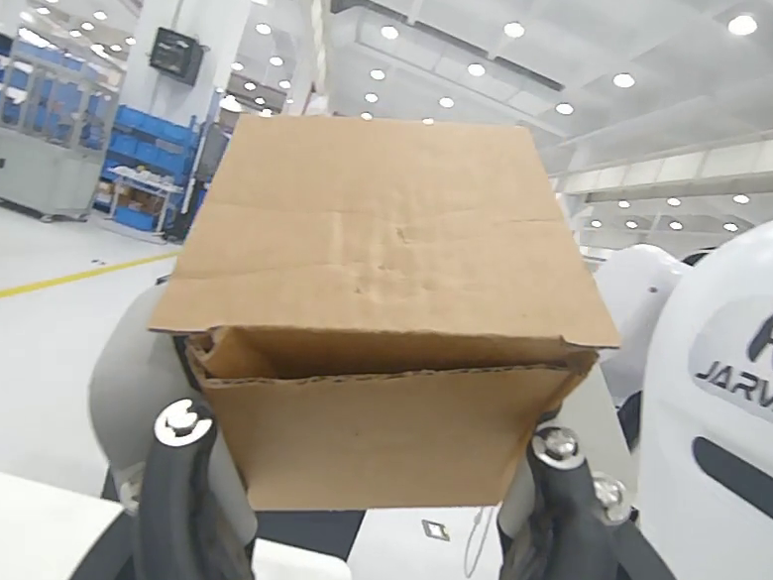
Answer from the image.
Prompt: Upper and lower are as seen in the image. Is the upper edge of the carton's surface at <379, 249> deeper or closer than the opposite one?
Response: deeper

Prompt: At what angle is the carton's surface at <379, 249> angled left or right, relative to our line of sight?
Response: 5° right

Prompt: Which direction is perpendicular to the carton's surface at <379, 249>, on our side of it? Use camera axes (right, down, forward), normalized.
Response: x=0.07, y=-0.69, z=-0.72

